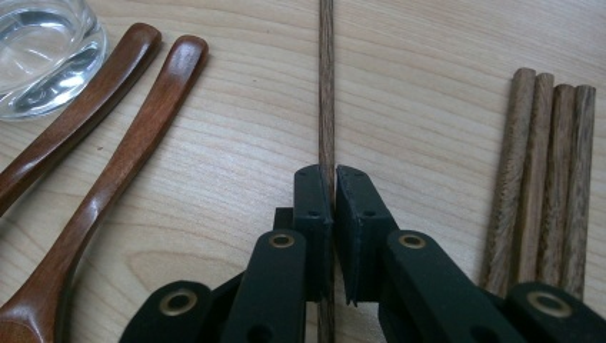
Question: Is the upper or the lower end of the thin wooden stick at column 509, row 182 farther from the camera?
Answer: Upper

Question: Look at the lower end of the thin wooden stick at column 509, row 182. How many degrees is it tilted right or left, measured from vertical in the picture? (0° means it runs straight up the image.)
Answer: 9° left

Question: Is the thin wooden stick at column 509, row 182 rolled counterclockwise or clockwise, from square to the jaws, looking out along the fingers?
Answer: Clockwise

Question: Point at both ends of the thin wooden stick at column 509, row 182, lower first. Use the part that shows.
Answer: column 491, row 292 and column 526, row 69

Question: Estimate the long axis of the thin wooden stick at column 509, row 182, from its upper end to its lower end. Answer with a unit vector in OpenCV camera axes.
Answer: (-0.36, 0.87, -0.33)

